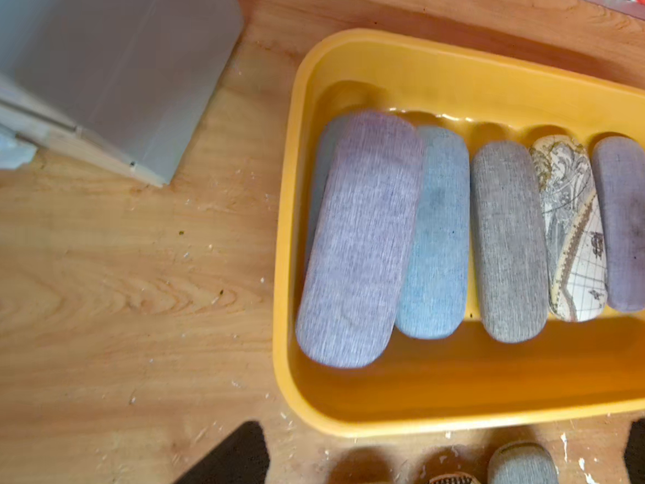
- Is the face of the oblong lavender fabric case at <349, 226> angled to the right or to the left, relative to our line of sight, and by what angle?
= 6° right
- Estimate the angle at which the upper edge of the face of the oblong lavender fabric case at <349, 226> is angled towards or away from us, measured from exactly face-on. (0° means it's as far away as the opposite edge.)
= 5° away
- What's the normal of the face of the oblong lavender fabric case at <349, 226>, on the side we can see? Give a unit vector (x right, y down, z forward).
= x=0.03, y=-0.06, z=-1.00
